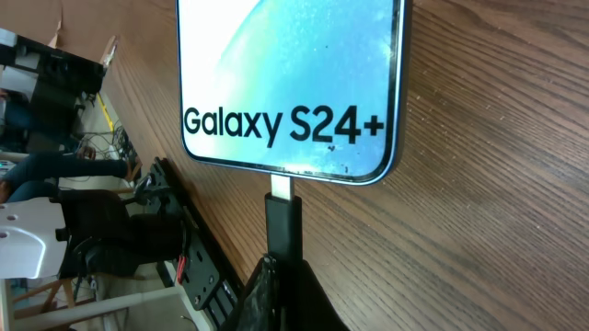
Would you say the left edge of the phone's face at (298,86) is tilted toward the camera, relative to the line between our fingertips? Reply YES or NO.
NO
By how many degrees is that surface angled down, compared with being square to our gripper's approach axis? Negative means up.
-18
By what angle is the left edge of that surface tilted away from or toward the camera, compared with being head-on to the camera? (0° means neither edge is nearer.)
32 degrees away from the camera
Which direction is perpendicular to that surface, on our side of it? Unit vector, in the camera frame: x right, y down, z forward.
(-0.53, 0.09, -0.84)
